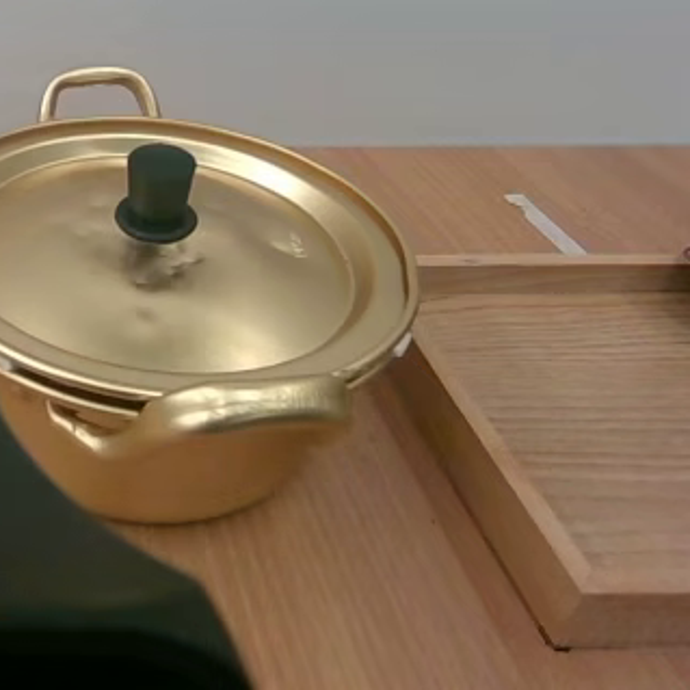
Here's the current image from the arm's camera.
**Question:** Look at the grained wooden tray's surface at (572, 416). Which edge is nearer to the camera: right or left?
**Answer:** The left edge

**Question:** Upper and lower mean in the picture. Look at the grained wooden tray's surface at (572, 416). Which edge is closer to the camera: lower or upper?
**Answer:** The lower edge

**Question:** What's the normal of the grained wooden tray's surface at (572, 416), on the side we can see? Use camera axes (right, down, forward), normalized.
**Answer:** [0.21, -0.76, -0.61]

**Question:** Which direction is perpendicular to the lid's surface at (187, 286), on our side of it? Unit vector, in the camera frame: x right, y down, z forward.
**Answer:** [0.25, -0.76, -0.60]

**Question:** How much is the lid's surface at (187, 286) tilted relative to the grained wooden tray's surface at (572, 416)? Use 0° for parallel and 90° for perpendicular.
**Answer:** 2°

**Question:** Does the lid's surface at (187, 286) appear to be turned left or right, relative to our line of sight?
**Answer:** Right

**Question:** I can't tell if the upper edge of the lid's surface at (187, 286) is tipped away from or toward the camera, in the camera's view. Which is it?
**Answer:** Away from the camera

